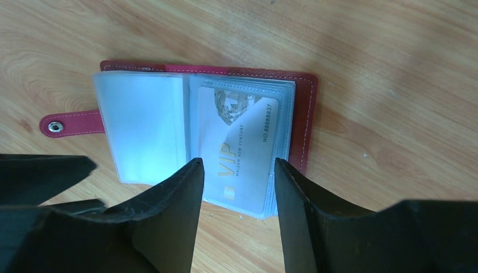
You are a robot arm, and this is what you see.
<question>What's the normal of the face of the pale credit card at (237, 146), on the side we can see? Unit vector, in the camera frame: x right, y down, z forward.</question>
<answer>x=-0.32, y=0.35, z=-0.88</answer>
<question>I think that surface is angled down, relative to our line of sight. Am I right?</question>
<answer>yes</answer>
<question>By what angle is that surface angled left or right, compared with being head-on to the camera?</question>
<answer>21 degrees left</answer>
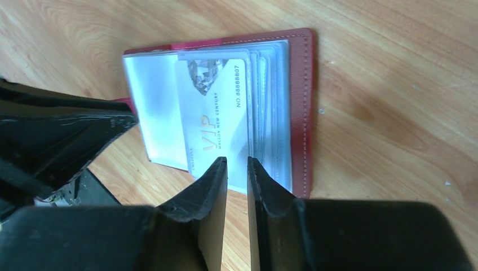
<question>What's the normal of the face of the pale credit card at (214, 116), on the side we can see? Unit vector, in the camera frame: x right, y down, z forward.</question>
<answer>x=-0.50, y=0.33, z=-0.80</answer>
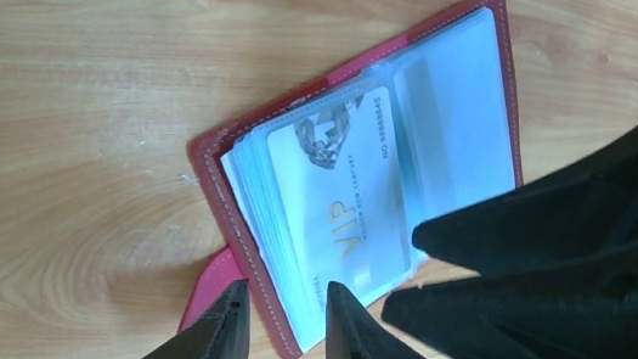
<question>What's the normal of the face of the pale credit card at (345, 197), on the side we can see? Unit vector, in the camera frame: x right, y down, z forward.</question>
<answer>x=0.57, y=0.23, z=-0.79</answer>
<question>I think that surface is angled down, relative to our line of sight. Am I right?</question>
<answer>yes</answer>
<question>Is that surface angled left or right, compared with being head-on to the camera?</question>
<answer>right</answer>
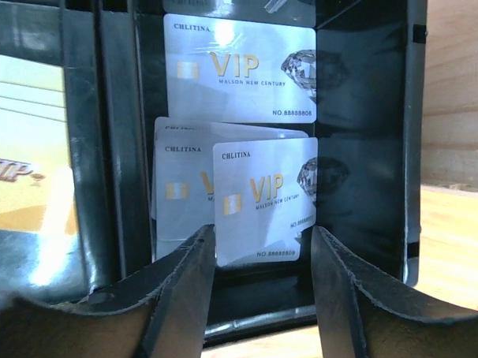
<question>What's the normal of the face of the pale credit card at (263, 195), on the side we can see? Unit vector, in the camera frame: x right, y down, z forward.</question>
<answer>x=0.37, y=0.03, z=-0.93</answer>
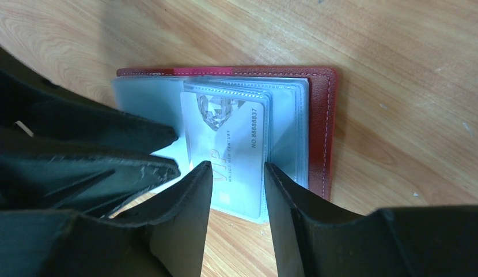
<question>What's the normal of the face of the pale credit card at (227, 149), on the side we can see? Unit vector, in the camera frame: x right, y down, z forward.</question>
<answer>x=-0.42, y=0.43, z=-0.80</answer>
